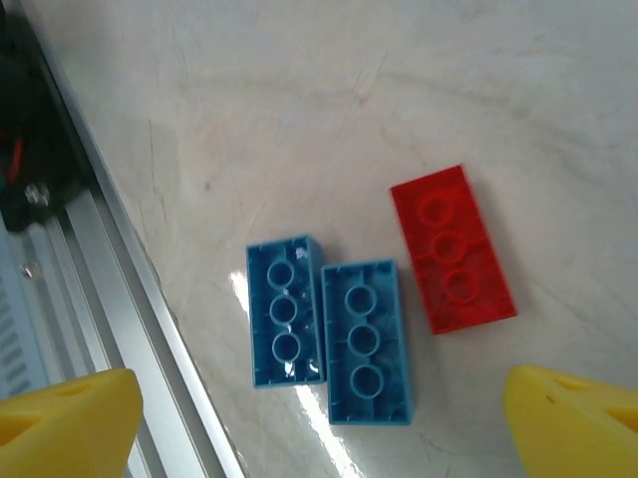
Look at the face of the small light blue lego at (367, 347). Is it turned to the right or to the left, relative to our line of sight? Left.
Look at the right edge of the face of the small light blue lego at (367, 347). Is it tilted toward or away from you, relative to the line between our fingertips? Toward.
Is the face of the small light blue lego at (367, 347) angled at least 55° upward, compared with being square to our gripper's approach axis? No.
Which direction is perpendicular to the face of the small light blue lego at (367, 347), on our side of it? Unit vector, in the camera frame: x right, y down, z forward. (-0.26, -0.26, -0.93)
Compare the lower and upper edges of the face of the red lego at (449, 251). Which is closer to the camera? Lower.
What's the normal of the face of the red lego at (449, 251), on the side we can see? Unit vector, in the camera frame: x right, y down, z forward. (-0.31, -0.24, -0.92)
